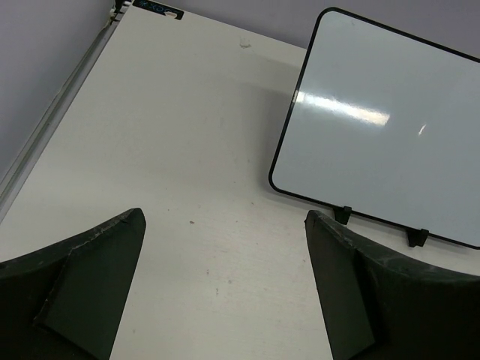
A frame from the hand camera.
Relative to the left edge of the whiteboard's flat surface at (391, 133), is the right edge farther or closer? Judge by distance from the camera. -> farther
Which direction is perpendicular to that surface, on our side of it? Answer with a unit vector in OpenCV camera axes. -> x=0.07, y=0.17, z=-0.98
